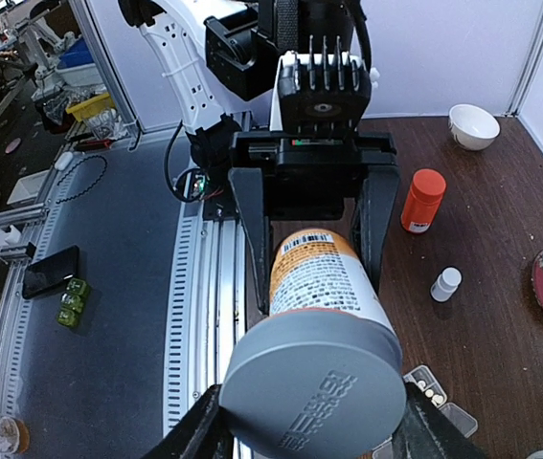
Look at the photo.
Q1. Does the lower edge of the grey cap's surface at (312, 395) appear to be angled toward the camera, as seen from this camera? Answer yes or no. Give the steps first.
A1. Normal (right, down, forward): [-0.10, 0.27, -0.96]
Result: no

